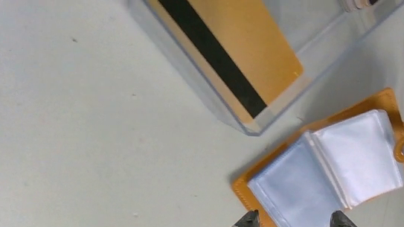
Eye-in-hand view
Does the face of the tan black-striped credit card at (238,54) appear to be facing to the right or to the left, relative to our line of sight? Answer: right
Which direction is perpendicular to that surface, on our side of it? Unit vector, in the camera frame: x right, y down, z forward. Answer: [0.22, 0.10, -0.97]
